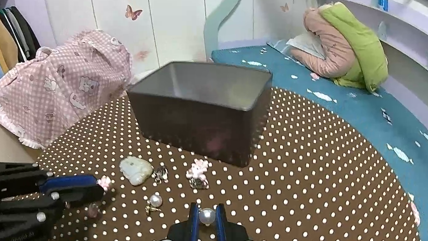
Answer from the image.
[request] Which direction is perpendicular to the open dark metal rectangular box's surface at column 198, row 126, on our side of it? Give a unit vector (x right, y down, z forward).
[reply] [-0.43, 0.54, -0.72]
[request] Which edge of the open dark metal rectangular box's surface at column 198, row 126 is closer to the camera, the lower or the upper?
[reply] upper
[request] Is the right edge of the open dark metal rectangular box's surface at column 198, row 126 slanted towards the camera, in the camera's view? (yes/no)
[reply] yes
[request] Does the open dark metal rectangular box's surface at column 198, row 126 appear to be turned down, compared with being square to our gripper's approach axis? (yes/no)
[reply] yes
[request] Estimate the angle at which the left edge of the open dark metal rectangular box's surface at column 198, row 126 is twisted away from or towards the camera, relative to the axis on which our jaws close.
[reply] 27° away
